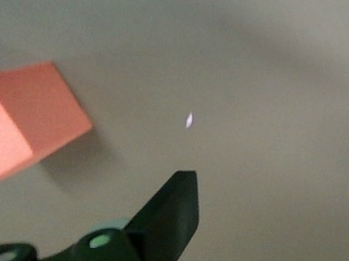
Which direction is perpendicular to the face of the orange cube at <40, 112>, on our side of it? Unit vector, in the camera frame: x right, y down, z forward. [0.71, -0.45, -0.54]
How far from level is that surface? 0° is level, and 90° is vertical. 89 degrees.
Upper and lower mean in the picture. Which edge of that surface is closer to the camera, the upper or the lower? Lower.
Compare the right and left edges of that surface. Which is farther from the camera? Right.
